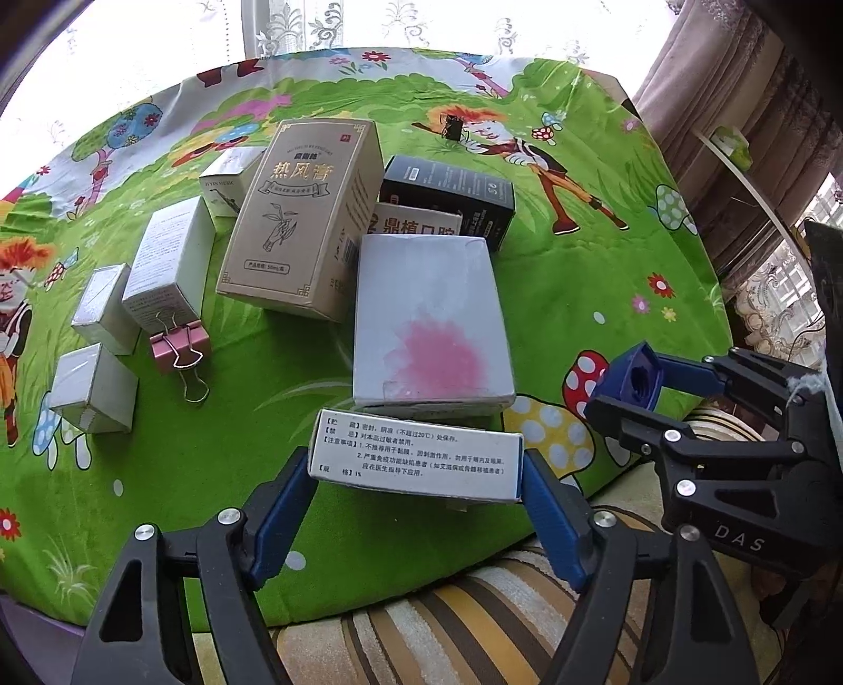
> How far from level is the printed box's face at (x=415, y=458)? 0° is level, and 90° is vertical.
2 degrees
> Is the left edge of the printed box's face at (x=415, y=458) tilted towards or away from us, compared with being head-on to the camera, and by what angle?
5 degrees towards us
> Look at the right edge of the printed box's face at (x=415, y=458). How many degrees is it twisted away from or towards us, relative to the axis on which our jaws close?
5 degrees away from us
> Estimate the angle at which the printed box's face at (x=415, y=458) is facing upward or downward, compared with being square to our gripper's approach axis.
38 degrees upward
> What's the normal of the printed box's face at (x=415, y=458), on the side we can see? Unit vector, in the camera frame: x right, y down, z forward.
(0.11, -0.45, -0.89)
